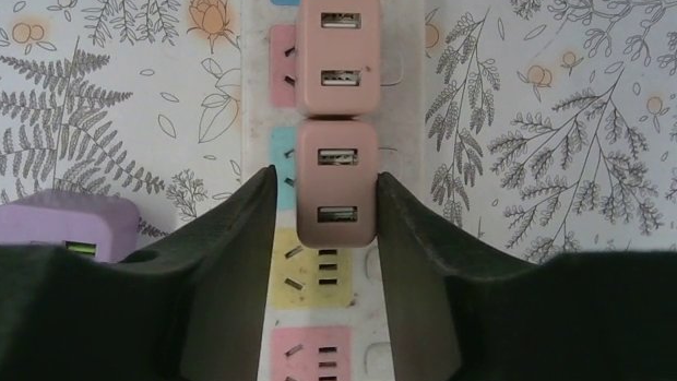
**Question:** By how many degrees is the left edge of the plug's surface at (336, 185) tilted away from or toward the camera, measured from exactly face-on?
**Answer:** 6° toward

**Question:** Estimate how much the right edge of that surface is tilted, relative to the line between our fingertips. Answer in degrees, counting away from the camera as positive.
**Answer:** 6

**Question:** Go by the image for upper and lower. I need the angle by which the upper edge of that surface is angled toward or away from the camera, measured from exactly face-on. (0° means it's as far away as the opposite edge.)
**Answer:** 9° toward

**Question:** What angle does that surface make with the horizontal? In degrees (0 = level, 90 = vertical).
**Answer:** 1°

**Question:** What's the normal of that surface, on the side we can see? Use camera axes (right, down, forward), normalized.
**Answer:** x=0.12, y=0.16, z=-0.98

